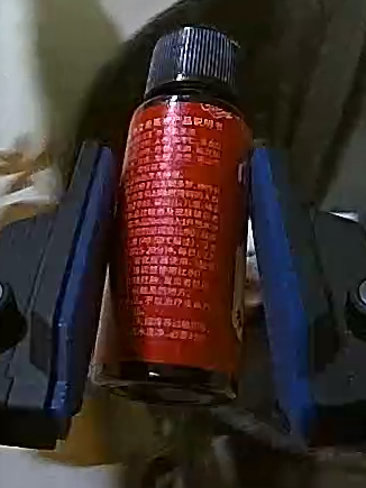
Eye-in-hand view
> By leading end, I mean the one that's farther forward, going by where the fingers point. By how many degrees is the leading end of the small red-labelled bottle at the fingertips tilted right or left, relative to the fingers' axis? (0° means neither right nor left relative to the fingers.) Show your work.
Ends: upper (195, 26); lower (173, 403)
Axis, lower to upper (right, down, forward): (0.05, -0.93, 0.36)
Fingers: (0.00, -0.58, 0.81)
Result: right by 4 deg
